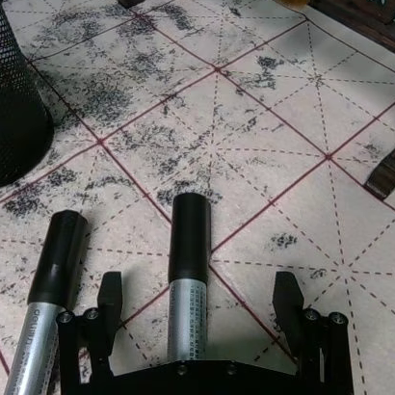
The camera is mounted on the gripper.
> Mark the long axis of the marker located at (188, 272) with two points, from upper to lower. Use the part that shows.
(191, 193) and (185, 361)
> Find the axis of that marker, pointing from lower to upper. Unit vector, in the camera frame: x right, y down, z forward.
x=0.03, y=-0.87, z=0.48
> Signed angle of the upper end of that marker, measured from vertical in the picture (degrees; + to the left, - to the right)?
-2
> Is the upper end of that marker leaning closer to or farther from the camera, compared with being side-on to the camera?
farther from the camera
